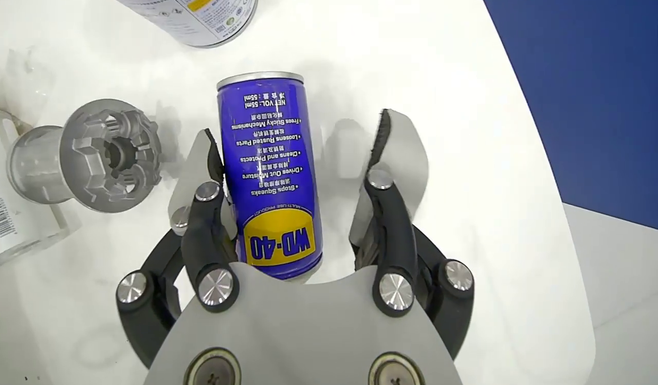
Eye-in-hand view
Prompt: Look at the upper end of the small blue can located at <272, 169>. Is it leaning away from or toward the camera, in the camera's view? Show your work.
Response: Ends: upper <259, 72>; lower <285, 279>
Axis, lower to upper (right, down, forward): x=-0.12, y=-0.96, z=-0.26
Result: toward

